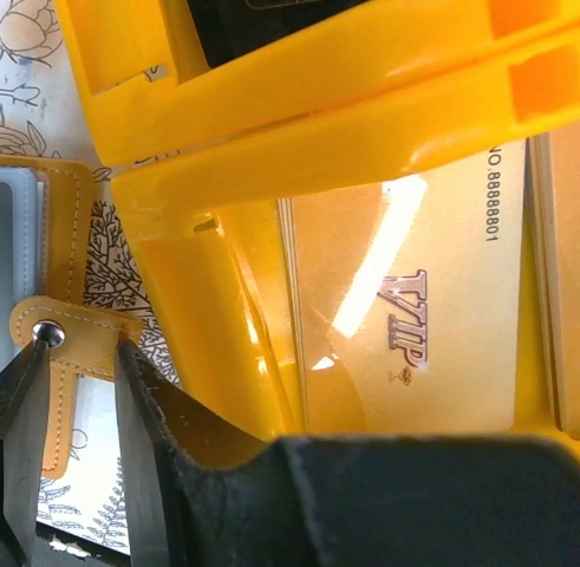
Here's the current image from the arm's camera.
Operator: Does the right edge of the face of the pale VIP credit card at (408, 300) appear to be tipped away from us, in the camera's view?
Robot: Yes.
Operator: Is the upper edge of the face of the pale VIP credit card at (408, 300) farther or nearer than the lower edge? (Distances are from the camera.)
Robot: Nearer.
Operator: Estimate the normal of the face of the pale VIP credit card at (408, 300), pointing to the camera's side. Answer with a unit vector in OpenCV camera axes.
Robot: (0.20, 0.27, -0.94)
